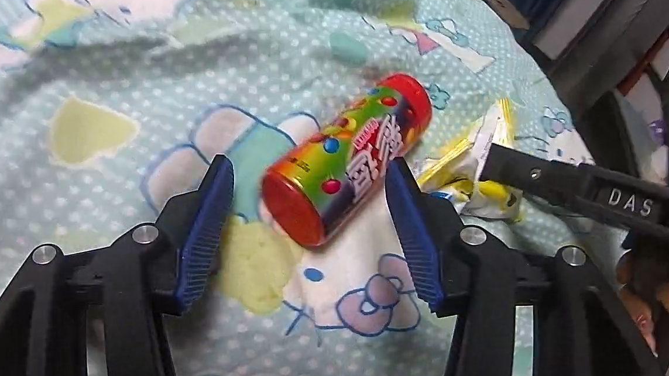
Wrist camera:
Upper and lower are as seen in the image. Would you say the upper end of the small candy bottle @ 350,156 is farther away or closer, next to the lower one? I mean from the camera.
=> Farther away
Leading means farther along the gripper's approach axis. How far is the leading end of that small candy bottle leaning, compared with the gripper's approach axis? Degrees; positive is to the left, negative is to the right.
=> -40
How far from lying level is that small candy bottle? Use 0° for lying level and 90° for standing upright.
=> 6 degrees
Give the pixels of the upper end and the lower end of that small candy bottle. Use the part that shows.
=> 420,82 and 278,227
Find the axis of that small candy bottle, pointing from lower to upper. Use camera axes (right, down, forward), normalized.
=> (0.58, -0.61, 0.54)
